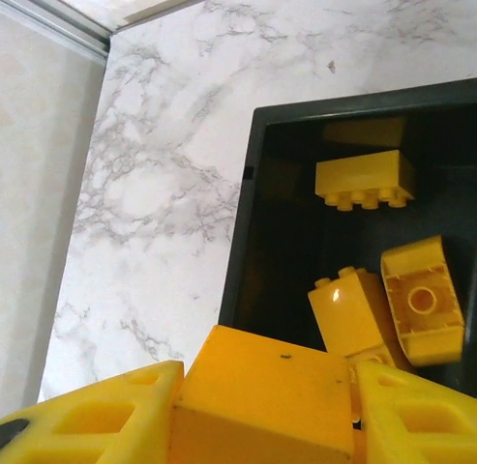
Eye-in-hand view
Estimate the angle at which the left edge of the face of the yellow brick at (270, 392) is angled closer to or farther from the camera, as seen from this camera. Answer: 7° closer to the camera
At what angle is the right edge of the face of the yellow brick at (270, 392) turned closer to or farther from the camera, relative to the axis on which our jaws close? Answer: 4° farther from the camera
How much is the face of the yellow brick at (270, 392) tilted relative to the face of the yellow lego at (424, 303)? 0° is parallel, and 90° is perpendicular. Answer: 66°
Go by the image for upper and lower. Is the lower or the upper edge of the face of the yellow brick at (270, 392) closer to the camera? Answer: The lower edge
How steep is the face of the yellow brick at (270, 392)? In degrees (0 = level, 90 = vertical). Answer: 67°
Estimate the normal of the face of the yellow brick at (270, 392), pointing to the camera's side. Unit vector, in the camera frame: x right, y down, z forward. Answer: x=0.05, y=-0.92, z=-0.40
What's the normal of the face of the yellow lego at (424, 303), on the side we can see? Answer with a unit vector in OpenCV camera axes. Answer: x=-0.68, y=-0.18, z=-0.71
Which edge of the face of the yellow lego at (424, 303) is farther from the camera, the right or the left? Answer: The left edge
